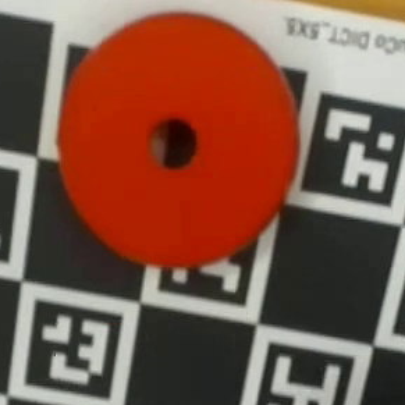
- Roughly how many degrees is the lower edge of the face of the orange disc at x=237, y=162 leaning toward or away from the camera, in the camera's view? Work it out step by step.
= Normal (right, down, forward): x=-0.04, y=0.08, z=-1.00
Result: Away by 2°
